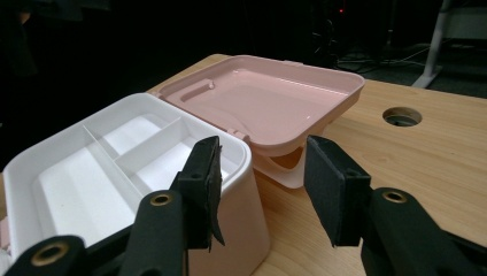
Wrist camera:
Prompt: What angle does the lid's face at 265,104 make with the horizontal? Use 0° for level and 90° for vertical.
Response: 3 degrees

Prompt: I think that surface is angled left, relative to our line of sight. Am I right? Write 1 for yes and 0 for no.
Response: 1

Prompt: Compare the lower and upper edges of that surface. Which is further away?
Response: upper

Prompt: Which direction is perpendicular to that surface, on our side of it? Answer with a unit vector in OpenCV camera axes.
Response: [-0.18, -0.79, -0.59]

